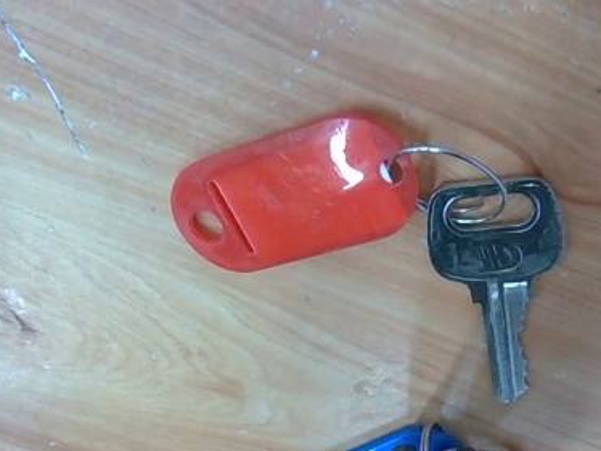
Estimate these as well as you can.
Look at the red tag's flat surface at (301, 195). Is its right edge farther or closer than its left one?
closer

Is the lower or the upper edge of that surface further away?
lower

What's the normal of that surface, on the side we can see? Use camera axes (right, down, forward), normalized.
[-0.37, 0.42, -0.83]

